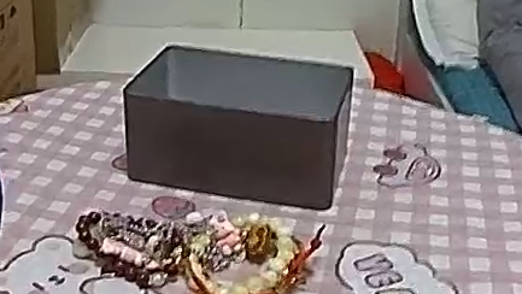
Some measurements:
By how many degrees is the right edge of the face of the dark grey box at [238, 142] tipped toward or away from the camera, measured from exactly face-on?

toward by 16 deg

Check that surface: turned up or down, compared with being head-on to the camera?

down

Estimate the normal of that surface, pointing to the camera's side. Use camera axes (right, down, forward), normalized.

[-0.22, 0.43, -0.87]

